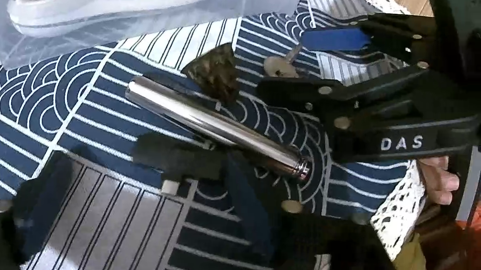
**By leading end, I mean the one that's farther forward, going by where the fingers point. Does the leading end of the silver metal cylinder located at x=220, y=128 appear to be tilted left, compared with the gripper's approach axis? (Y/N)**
Y

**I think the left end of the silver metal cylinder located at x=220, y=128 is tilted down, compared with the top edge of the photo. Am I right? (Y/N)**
N

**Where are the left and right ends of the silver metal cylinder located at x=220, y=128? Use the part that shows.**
x=129, y=82 and x=310, y=173

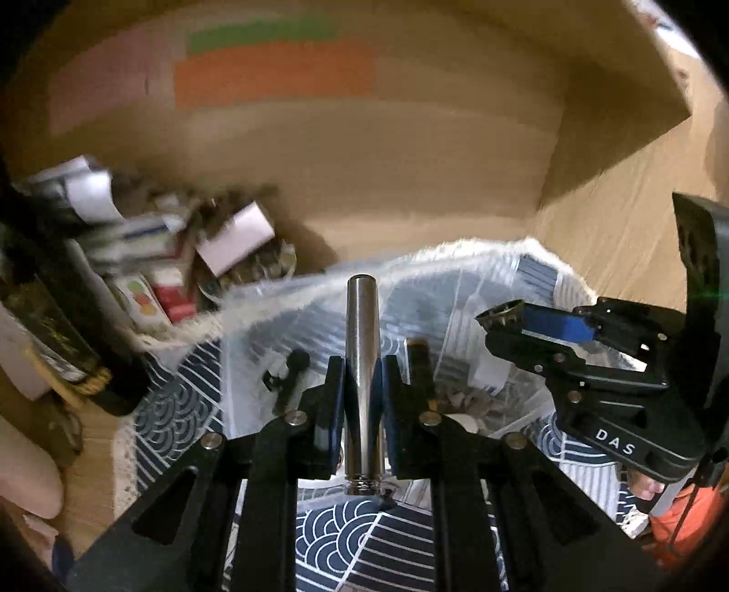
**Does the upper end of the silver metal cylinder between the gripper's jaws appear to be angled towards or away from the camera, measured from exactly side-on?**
Away from the camera.

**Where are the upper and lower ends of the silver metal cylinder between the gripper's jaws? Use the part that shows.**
x=363, y=275 and x=363, y=494

